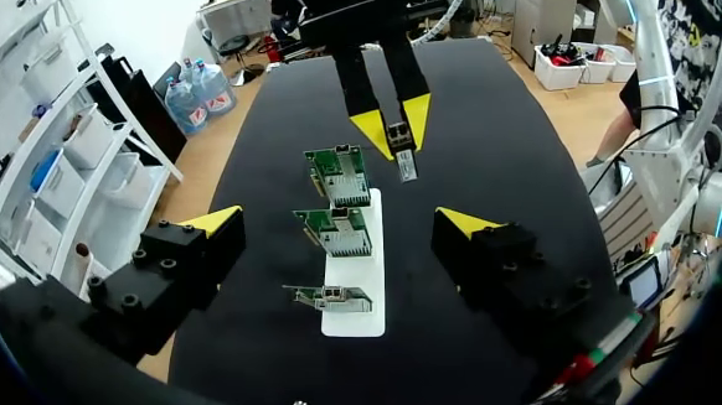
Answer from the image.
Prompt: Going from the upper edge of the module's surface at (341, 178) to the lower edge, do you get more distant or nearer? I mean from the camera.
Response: More distant.

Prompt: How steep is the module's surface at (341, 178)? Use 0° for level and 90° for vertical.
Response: 88°.

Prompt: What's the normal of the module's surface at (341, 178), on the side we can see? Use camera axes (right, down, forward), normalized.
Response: (0.04, 0.85, -0.53)

